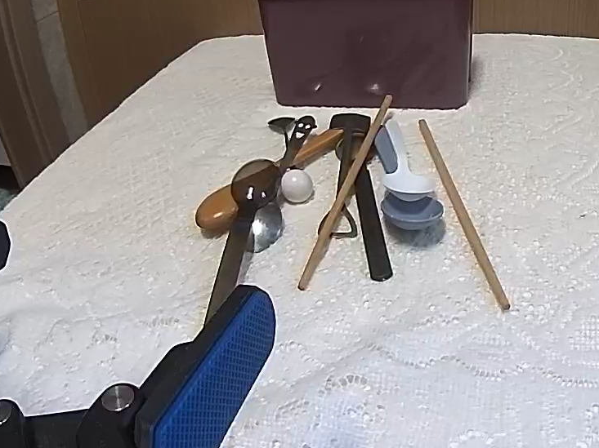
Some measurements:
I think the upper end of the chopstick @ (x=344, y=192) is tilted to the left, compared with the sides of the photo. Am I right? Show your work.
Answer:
Ends: upper (x=390, y=95); lower (x=300, y=289)
Result: no
